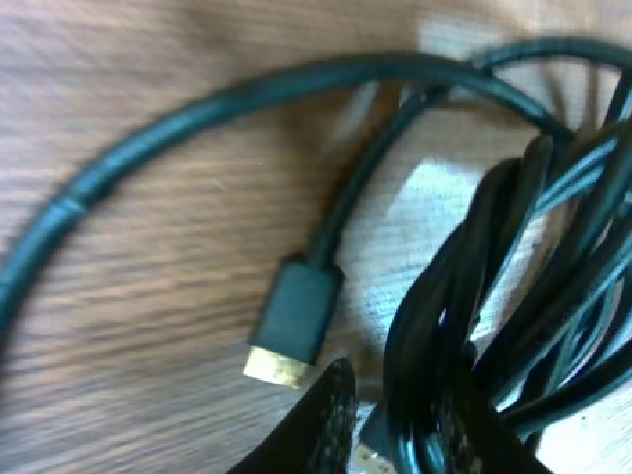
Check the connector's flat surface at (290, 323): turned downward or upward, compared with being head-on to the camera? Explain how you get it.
Normal (right, down, forward): (0.13, 0.15, -0.98)
Result: Down.
